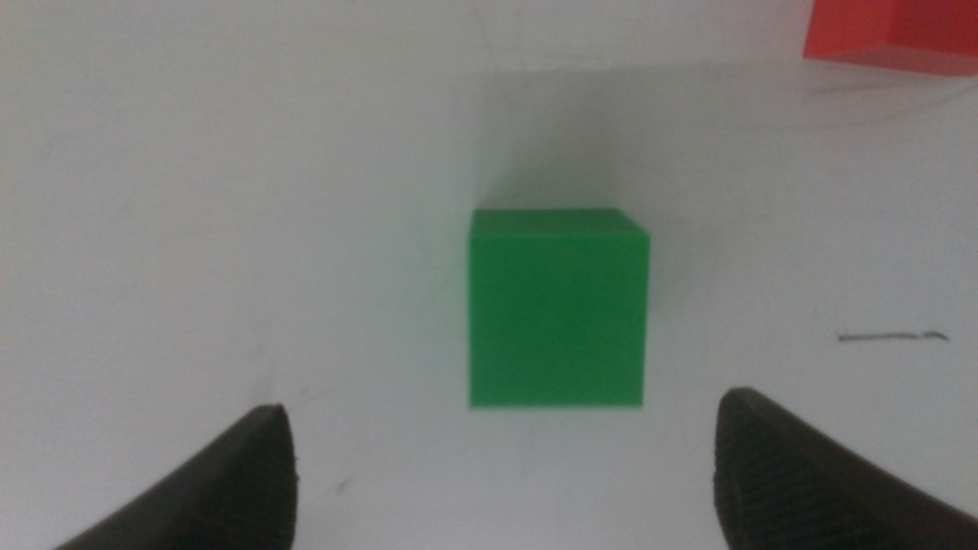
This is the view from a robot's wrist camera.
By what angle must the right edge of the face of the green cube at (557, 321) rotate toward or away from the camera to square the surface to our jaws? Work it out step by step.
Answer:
Normal (right, down, forward): x=0.00, y=0.18, z=-0.98
Line between the fingertips: x=1.00, y=-0.03, z=-0.01
Result: 0 deg
